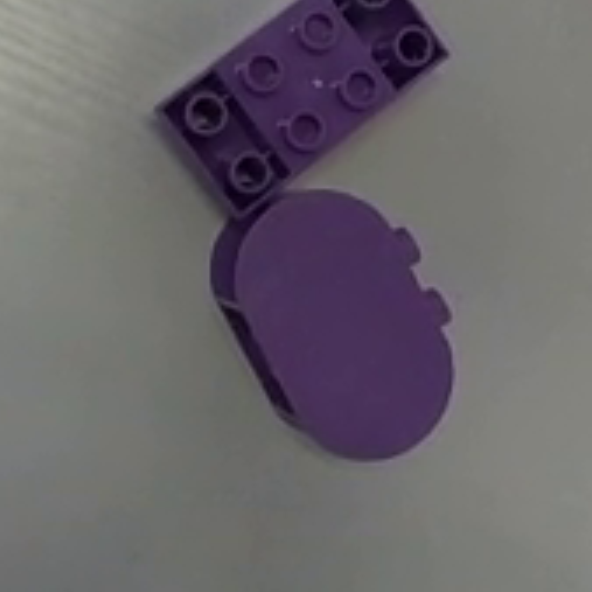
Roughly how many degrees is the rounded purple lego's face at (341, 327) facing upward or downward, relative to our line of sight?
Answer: 6 deg down.
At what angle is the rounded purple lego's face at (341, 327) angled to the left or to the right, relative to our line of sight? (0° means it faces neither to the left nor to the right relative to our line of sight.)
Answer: 15 deg right.
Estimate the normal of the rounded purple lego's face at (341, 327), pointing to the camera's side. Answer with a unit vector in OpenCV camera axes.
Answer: x=0.23, y=0.08, z=-0.97
